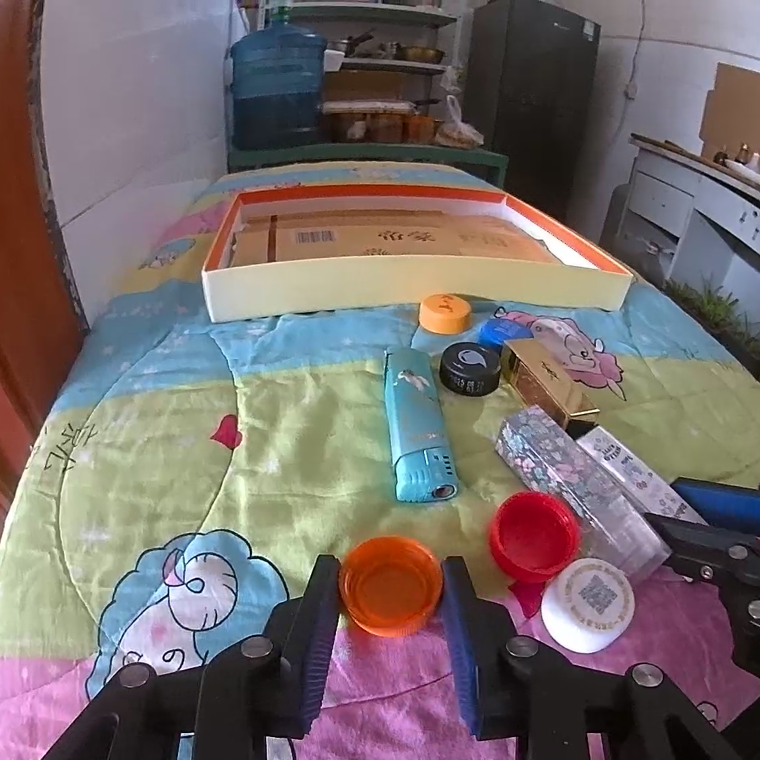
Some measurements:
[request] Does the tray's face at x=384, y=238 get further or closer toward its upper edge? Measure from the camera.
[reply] Further
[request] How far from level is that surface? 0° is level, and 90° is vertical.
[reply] 2 degrees
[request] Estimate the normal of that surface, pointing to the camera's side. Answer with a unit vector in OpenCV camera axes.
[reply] x=0.05, y=-0.81, z=-0.58
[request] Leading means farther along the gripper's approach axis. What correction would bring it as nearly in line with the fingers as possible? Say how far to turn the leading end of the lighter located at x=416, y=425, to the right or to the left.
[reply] Turn it right by 6 degrees
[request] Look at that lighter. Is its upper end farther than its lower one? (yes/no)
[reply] Yes
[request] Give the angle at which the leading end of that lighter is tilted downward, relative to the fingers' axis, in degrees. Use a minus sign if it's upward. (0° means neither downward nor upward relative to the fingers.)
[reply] -36
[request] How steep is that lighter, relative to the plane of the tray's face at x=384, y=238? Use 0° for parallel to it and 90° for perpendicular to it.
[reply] 4 degrees
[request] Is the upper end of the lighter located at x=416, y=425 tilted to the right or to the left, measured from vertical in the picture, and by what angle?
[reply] Left by 10 degrees
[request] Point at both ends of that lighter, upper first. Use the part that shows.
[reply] x=402, y=348 and x=429, y=503
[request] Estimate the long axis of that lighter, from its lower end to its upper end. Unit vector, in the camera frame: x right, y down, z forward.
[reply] x=-0.06, y=-0.64, z=0.77
